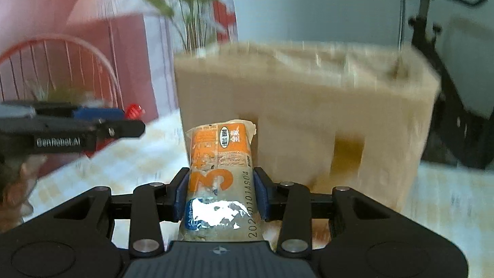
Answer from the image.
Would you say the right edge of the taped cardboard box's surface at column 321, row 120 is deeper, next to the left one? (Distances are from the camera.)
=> no
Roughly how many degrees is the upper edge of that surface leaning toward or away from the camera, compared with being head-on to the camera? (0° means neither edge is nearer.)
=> 23 deg toward
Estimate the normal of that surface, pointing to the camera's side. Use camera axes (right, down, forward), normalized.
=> (-0.52, 0.42, -0.75)
